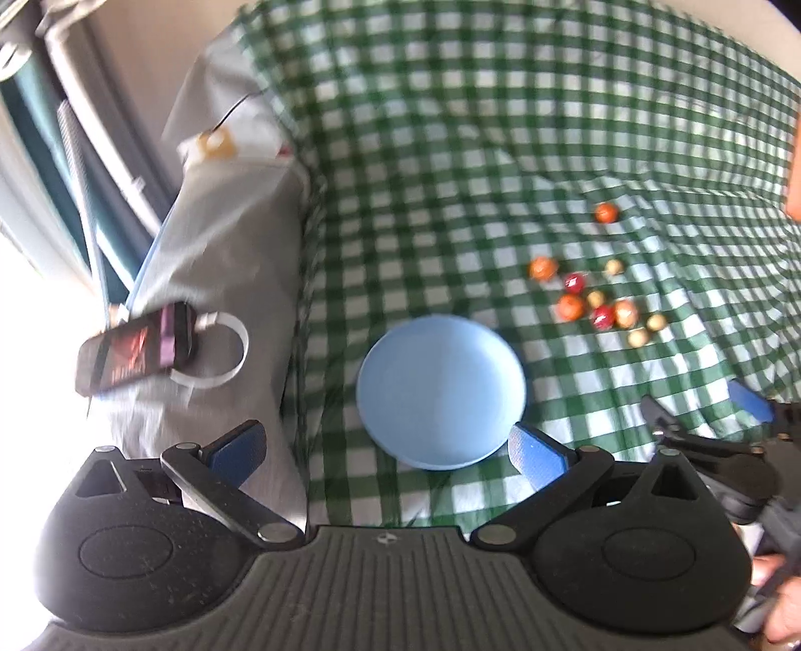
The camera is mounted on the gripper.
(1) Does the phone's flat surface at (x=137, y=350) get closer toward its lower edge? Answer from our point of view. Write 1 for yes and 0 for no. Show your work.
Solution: Normal (right, down, forward): x=0.02, y=-0.50, z=-0.86
Result: 1
